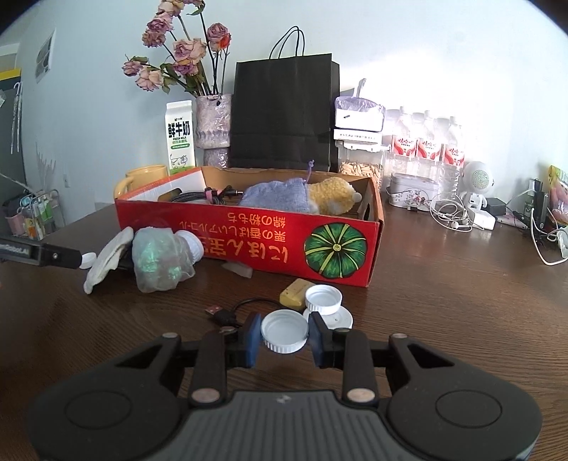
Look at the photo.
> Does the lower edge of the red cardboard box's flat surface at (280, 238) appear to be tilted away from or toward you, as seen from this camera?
Away
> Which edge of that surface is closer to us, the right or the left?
Right
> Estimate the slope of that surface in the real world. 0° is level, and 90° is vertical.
88 degrees
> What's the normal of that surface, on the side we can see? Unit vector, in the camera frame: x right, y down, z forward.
(-0.27, 0.40, -0.88)
